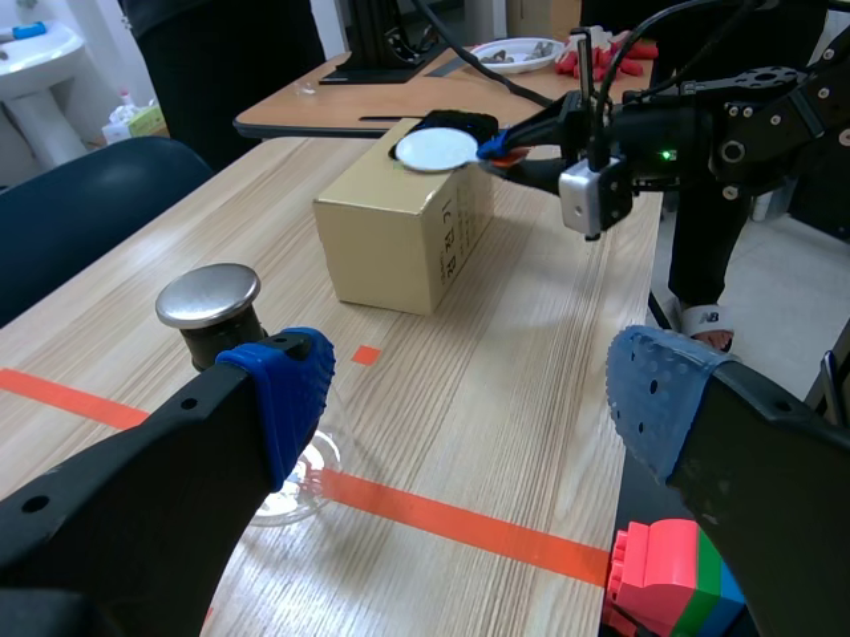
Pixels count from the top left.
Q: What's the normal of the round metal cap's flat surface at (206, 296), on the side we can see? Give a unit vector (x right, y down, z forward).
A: x=-0.08, y=-0.75, z=-0.65
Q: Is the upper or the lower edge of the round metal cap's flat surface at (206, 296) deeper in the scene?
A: Upper
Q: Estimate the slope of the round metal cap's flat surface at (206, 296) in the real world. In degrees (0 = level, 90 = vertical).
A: 3 deg
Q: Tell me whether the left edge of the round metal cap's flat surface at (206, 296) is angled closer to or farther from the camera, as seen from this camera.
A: Farther
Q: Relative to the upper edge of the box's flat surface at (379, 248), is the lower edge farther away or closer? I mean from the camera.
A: Farther away
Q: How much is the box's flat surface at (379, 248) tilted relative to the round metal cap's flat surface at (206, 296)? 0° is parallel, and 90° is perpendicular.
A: 88 deg
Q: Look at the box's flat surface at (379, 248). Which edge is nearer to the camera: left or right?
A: Right
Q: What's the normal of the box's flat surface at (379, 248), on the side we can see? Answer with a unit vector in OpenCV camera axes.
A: x=-0.39, y=0.60, z=-0.70
